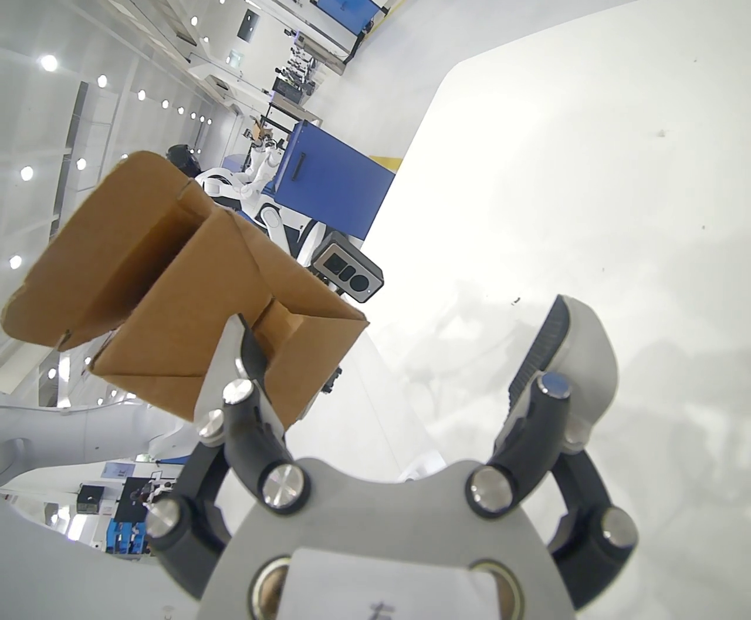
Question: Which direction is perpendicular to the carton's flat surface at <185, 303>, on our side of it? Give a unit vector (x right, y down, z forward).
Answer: (0.49, 0.27, -0.83)

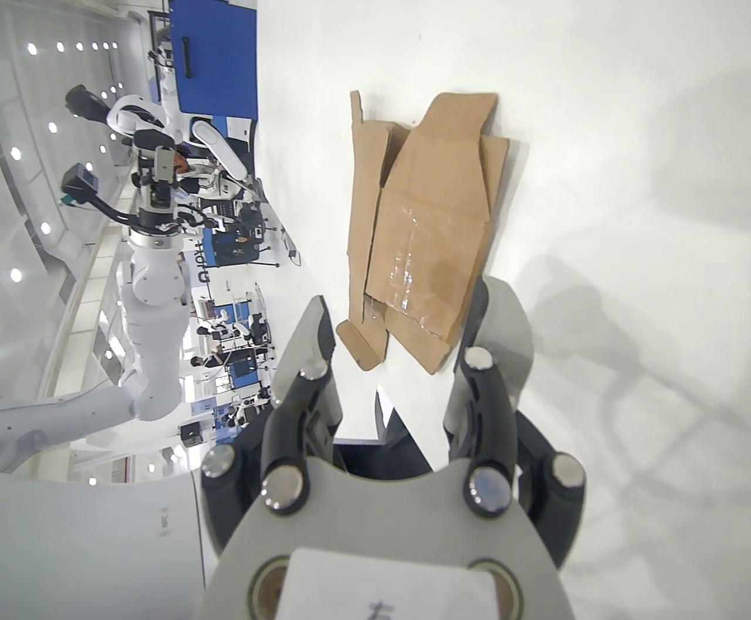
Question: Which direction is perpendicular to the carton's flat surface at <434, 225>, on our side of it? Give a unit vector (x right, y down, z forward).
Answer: (-0.81, 0.20, -0.55)

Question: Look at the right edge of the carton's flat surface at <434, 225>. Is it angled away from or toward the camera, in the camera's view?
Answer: toward the camera

